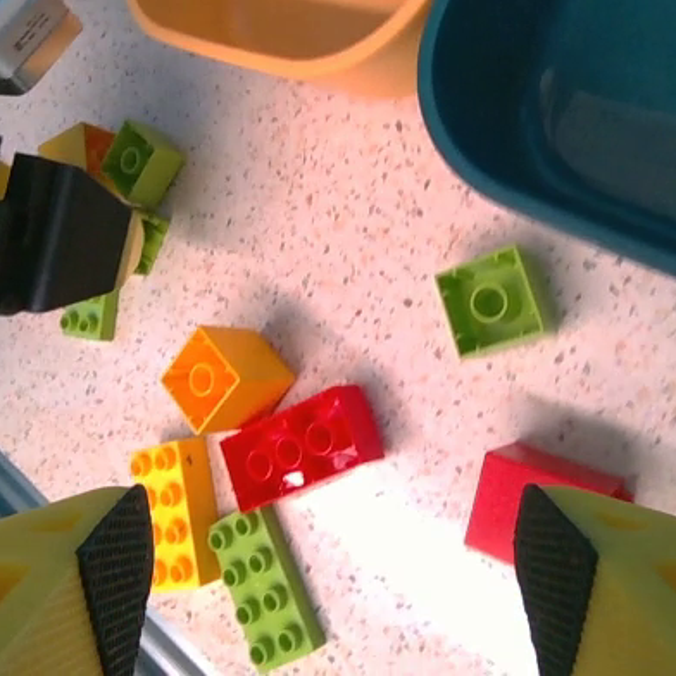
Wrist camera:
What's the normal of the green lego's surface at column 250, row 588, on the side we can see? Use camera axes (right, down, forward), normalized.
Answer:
[-0.49, -0.07, -0.87]
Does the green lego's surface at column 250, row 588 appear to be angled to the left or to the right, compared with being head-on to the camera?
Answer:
Left
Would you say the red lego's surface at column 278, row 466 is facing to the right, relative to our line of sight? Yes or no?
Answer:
No
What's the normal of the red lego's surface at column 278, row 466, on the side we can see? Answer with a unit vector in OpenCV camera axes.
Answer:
[-0.50, -0.06, -0.86]
